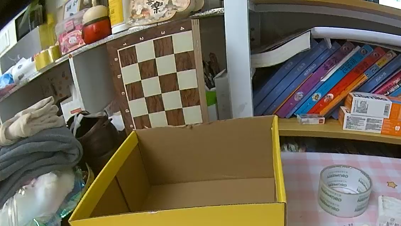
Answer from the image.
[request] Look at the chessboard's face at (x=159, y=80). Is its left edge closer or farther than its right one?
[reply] Farther.
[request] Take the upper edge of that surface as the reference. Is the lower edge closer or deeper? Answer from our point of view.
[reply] Deeper.
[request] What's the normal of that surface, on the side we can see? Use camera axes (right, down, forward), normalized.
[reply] [-0.21, 0.34, -0.92]
